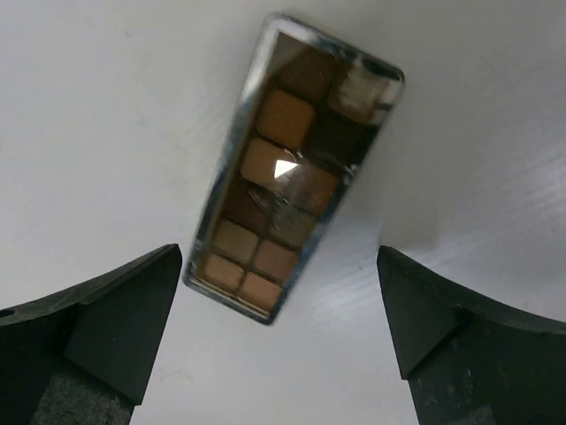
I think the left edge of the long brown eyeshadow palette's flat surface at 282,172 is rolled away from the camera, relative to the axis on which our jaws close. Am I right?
Yes
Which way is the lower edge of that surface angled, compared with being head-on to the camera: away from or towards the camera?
Away from the camera
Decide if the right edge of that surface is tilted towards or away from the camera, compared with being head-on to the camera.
Towards the camera
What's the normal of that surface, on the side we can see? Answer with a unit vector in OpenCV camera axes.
(-0.24, 0.41, -0.88)
